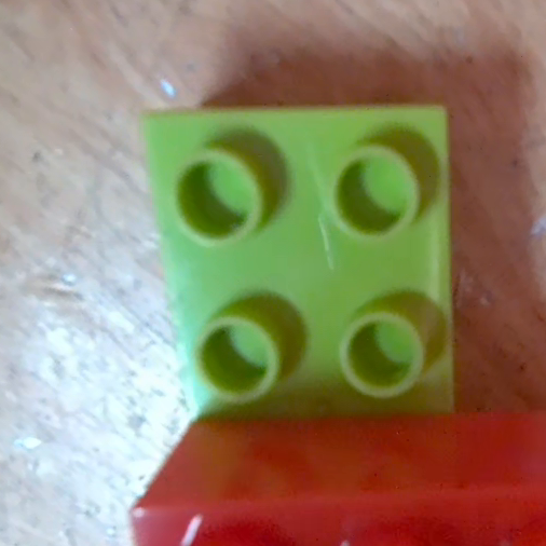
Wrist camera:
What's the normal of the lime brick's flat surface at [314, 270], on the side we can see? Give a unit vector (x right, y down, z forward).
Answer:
(-0.21, 0.14, -0.97)
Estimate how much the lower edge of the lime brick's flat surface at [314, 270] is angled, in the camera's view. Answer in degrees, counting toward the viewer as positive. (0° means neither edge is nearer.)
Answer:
-8
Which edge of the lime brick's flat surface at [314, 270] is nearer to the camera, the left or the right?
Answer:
the right edge
